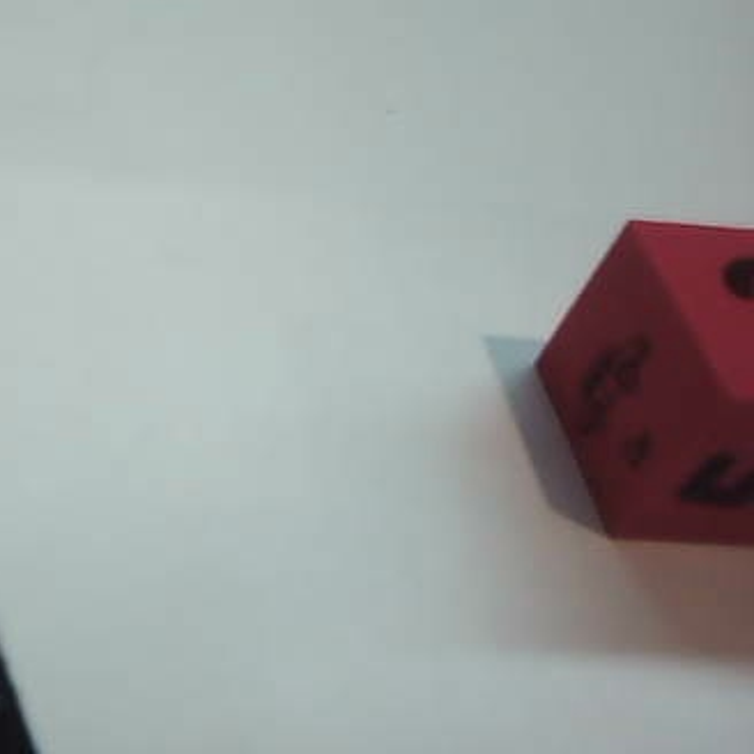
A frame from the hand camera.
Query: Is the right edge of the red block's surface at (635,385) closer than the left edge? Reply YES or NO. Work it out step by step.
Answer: Normal (right, down, forward): (-0.93, -0.02, -0.38)
Result: YES
